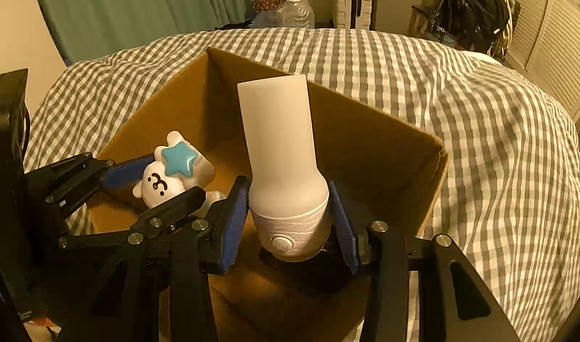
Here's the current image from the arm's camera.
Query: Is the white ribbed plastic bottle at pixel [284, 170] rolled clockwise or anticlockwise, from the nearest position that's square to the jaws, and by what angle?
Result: anticlockwise by 8°
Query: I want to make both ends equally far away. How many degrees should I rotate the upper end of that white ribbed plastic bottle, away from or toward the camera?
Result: turn it away from the camera by 22°
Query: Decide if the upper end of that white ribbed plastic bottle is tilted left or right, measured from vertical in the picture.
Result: left
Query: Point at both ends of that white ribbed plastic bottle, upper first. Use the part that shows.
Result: [272, 77] and [298, 262]
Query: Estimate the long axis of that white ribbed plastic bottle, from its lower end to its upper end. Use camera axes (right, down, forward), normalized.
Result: (-0.13, -0.94, -0.32)
